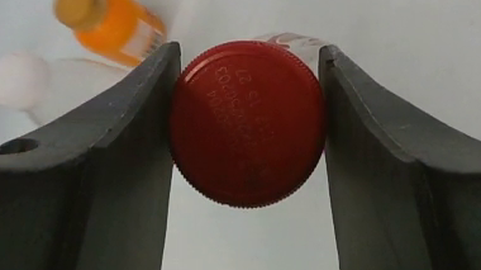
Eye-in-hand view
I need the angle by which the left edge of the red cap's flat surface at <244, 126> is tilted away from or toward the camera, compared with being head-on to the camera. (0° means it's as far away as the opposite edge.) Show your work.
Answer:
Normal (right, down, forward): (-0.06, 0.13, -0.99)
Result: Away from the camera by 3 degrees.
